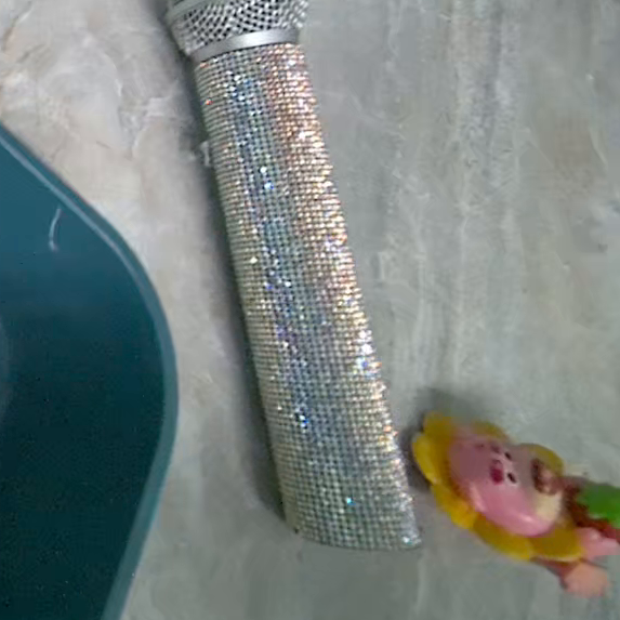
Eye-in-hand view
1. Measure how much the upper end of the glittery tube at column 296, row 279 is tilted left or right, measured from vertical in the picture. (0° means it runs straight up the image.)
12° left.
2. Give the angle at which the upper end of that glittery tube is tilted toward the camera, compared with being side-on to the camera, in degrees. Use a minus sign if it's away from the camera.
3
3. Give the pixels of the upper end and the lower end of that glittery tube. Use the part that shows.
column 247, row 45 and column 351, row 547
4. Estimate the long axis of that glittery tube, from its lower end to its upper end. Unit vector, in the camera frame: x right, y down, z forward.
x=-0.11, y=-0.99, z=-0.08
